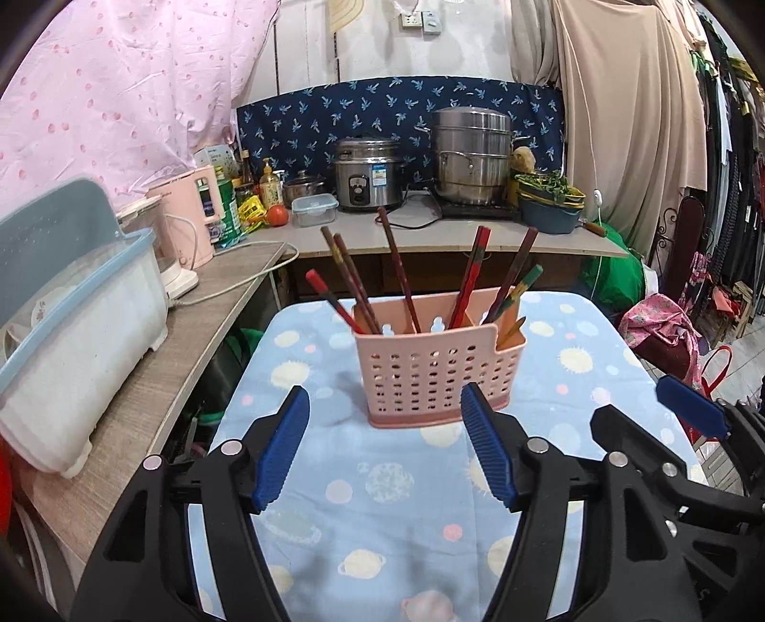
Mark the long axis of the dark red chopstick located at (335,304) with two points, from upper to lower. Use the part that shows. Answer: (307,271) and (363,336)
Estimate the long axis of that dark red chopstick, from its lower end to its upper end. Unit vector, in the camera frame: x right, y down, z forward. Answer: [-0.39, -0.56, -0.73]
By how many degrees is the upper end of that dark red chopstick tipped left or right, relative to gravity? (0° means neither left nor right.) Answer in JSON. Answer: {"direction": "left", "degrees": 23}
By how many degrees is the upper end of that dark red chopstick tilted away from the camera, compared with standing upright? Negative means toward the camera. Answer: -14
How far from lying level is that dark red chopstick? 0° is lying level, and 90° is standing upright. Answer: 64°
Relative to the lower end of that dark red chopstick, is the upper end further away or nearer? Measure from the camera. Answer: nearer
